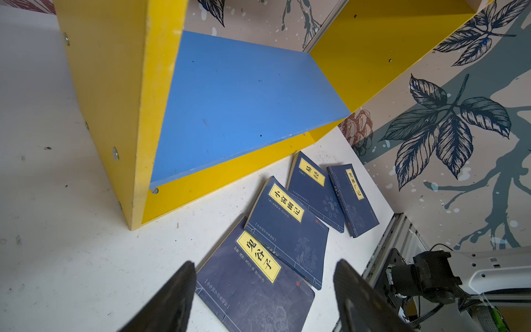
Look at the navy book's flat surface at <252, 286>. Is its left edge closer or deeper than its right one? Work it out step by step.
Normal (right, down, forward): (0.50, -0.46, -0.73)
Result: Closer.

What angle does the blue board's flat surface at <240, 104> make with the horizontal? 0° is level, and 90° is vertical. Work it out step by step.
Normal (right, down, forward): (0.53, -0.45, -0.72)
Up: (0.52, -0.46, -0.72)
Result: 1 degree.

